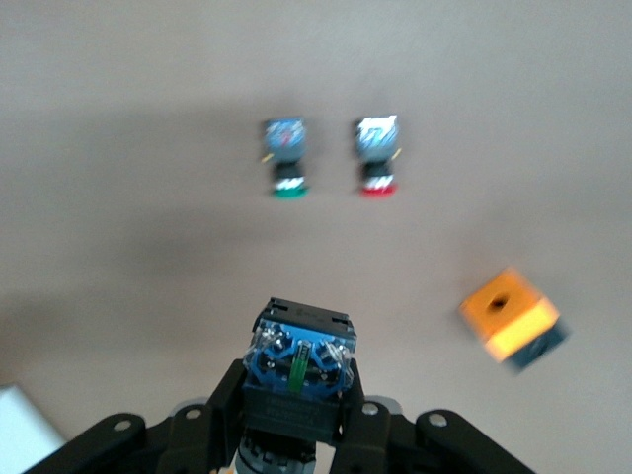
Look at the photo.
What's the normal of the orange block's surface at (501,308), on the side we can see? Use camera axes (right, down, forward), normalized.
[-0.68, -0.66, -0.33]
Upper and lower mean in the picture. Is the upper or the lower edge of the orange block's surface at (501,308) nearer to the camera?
lower
